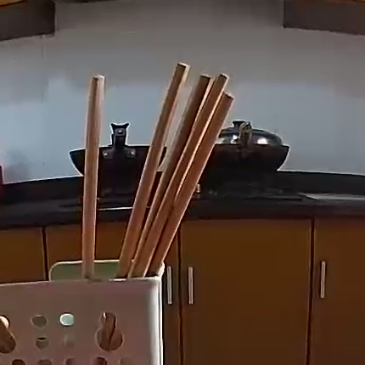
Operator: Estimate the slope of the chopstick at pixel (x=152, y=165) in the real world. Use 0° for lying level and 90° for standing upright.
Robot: 69°
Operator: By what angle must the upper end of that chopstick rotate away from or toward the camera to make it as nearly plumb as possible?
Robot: Turn it away from the camera by 15°
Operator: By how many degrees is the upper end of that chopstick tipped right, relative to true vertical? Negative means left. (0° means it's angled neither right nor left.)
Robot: 16
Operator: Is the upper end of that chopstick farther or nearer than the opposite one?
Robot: Nearer
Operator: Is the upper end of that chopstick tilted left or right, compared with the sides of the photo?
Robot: Right
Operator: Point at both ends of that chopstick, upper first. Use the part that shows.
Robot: (x=182, y=62) and (x=124, y=270)
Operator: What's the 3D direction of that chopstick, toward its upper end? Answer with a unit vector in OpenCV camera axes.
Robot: (0.27, -0.93, -0.24)
